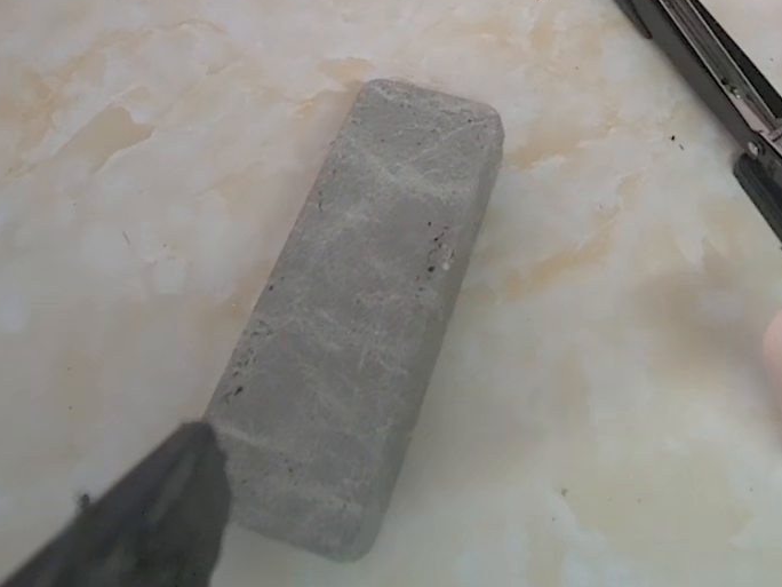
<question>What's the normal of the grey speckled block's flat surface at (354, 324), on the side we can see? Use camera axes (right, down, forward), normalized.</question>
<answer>[-0.20, -0.32, -0.93]</answer>
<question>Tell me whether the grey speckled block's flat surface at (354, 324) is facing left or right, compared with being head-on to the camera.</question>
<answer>left</answer>
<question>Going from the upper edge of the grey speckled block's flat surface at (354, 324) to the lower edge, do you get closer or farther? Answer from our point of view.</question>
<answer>closer</answer>
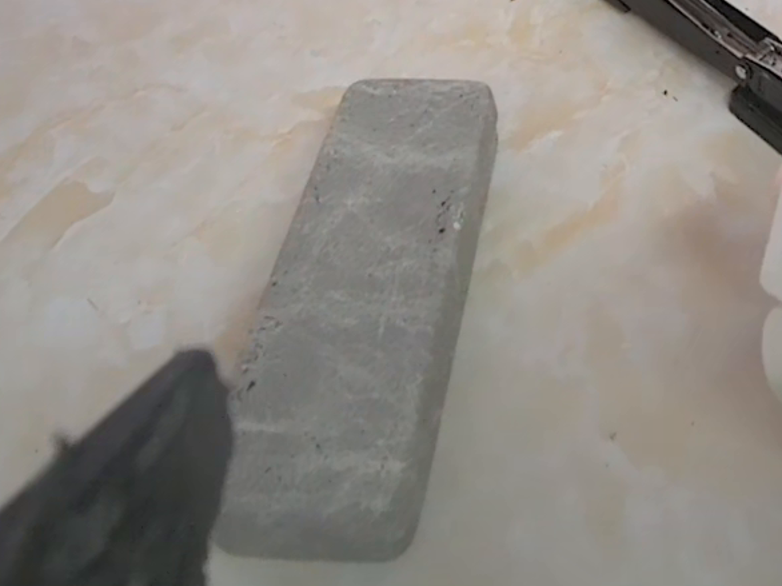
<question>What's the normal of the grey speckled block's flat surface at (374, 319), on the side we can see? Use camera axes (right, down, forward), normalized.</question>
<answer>[-0.22, -0.52, -0.82]</answer>
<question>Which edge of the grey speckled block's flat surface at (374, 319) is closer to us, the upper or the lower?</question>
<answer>lower</answer>
